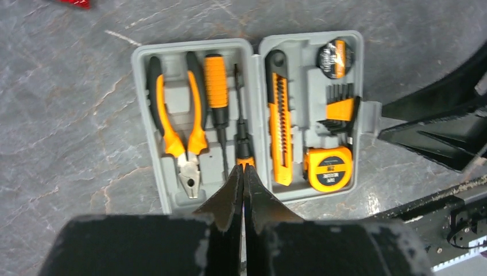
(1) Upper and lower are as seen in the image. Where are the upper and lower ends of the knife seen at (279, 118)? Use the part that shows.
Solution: (274, 49) and (284, 185)
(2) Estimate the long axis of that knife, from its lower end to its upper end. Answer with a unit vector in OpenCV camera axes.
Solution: (-0.11, -0.96, -0.26)
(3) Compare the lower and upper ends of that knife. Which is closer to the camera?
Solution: upper
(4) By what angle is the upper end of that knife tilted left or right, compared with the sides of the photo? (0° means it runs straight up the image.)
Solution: left by 4°
